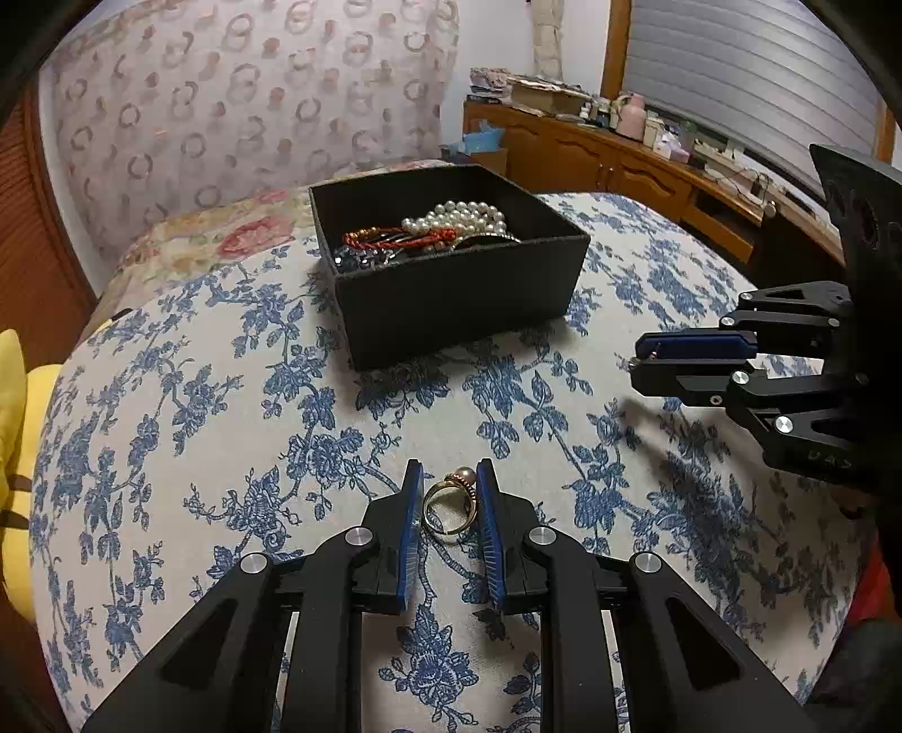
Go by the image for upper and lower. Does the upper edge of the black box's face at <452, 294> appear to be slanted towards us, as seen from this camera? yes
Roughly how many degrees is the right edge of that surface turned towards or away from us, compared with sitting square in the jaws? 24° away from us
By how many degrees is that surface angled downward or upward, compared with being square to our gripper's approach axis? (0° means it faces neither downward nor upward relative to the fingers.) 38° downward
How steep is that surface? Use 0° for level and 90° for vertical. 89°
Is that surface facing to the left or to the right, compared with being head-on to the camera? to the right
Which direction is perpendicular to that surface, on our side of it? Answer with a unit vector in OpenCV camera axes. x=0.40, y=0.71, z=-0.58
